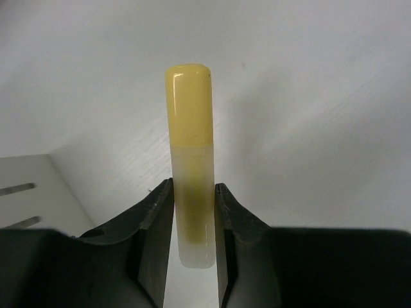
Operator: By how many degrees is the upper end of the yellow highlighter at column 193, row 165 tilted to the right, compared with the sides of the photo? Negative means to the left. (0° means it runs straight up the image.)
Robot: -2
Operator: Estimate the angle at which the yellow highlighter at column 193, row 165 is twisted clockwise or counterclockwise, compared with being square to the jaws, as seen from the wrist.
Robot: 1 degree CCW
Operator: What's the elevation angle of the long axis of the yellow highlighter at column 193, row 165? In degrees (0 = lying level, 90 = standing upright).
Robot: 9 degrees
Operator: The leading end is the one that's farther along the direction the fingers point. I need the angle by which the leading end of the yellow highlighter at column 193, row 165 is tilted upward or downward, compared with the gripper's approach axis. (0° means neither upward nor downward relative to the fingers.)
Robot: 55 degrees up
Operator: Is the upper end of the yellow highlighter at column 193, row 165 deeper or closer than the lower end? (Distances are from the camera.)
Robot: closer
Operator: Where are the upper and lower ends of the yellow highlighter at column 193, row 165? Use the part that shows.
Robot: column 190, row 64 and column 196, row 268
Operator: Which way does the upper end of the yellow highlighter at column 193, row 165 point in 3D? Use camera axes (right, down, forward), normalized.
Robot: x=-0.02, y=-0.97, z=-0.26
